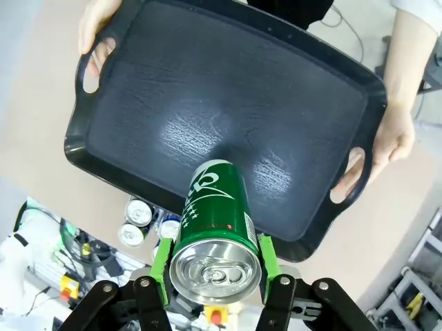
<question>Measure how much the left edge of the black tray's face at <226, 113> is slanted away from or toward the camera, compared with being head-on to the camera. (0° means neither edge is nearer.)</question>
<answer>2° away</answer>
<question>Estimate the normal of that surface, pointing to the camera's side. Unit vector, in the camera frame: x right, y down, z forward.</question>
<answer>x=-0.06, y=0.20, z=-0.98</answer>
